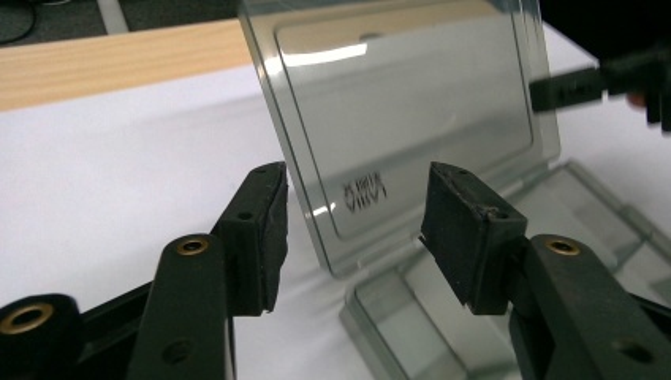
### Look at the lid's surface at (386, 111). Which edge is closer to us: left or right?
Left

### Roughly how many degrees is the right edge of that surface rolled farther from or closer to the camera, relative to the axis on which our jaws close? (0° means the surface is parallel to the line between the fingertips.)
28 deg farther

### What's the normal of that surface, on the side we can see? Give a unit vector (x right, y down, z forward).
(0.47, 0.05, -0.88)

